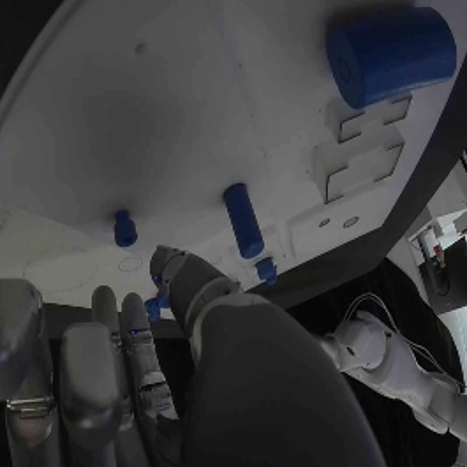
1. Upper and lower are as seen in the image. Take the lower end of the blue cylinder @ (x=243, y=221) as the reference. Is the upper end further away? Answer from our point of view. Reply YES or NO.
YES
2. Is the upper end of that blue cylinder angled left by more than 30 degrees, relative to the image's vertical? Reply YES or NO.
NO
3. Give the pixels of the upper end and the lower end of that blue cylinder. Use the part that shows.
(x=232, y=185) and (x=254, y=256)
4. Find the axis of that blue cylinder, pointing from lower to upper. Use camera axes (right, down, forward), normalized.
[-0.30, -0.88, 0.37]
